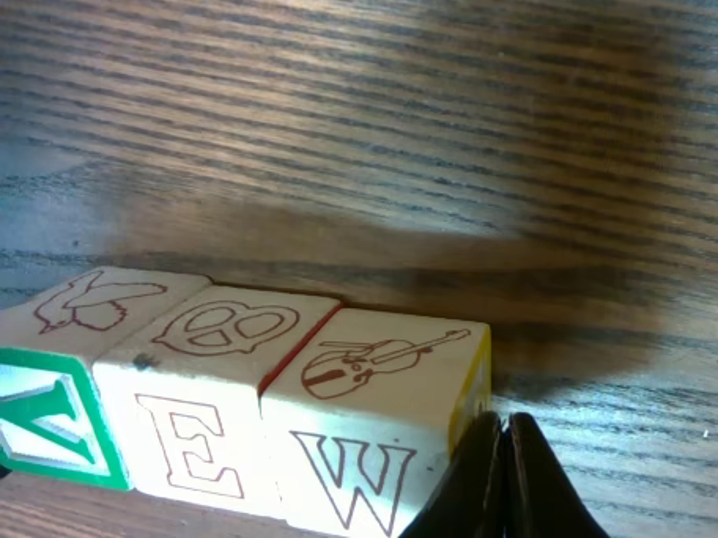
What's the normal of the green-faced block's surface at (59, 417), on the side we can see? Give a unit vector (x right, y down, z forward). x=-0.46, y=0.36, z=-0.81
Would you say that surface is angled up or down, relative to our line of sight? down
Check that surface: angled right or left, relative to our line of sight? left
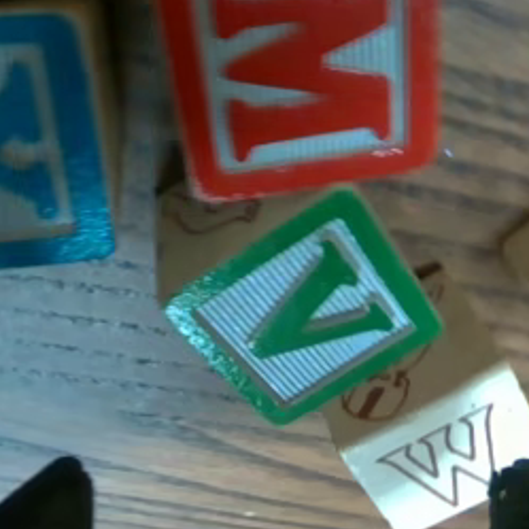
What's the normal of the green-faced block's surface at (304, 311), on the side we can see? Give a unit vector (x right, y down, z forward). x=0.17, y=0.50, z=-0.85
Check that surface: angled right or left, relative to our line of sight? right
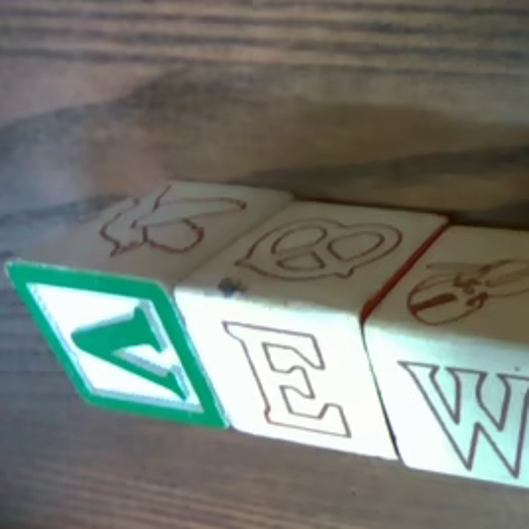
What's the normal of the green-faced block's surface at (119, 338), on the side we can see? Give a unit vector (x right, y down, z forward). x=-0.60, y=0.50, z=-0.62
